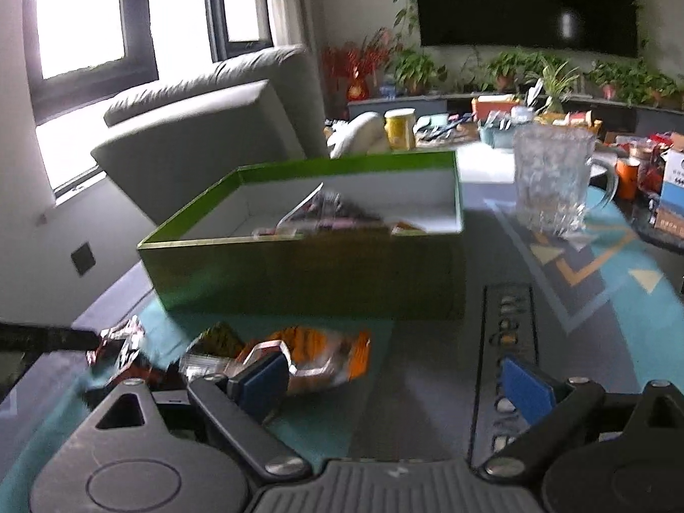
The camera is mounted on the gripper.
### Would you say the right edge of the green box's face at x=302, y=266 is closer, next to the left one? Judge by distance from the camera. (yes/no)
yes

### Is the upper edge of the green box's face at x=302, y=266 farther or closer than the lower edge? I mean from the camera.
closer

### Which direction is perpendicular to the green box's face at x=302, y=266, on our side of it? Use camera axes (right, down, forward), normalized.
[-0.24, 0.53, -0.82]

